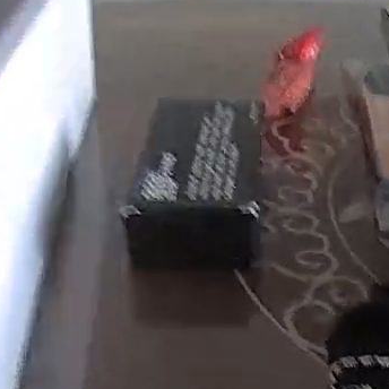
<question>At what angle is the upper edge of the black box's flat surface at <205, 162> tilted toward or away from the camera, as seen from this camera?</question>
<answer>59 deg away.</answer>
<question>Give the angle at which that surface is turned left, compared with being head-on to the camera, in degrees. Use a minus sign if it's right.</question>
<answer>3</answer>
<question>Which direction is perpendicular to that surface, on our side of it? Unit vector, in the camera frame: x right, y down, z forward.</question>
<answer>[-0.04, -0.83, -0.55]</answer>
